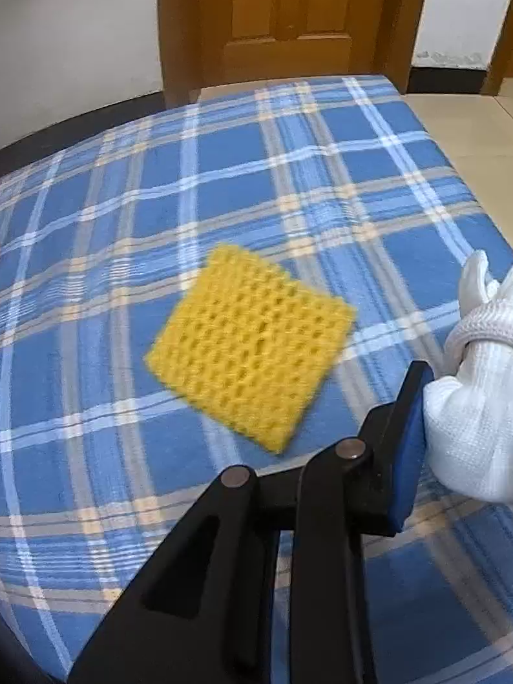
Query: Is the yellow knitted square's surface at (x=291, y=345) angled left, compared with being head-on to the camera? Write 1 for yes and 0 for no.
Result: 1
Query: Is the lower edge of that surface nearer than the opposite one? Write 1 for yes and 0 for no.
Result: 1
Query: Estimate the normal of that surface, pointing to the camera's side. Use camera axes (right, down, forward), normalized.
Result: x=-0.20, y=-0.43, z=-0.88
